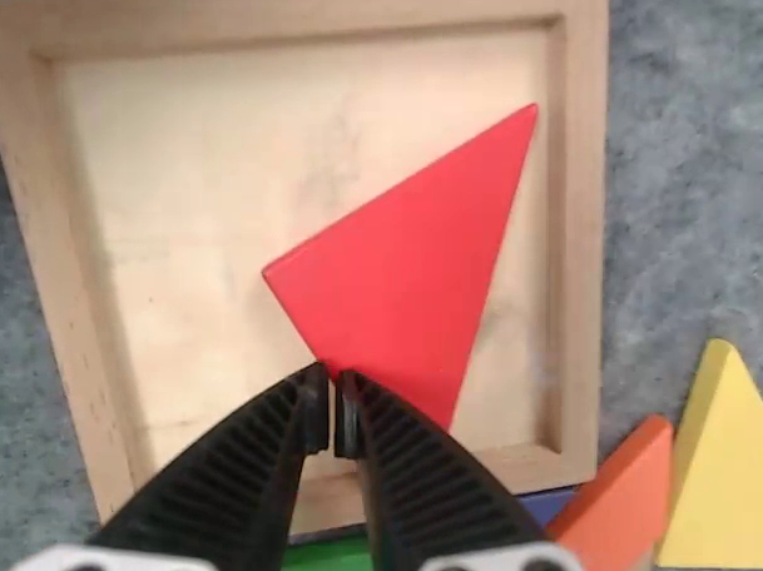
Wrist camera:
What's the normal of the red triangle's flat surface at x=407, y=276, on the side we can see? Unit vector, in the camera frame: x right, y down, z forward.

[0.23, 0.23, -0.95]

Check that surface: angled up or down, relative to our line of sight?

Down.

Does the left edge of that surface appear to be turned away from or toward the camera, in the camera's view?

Toward.

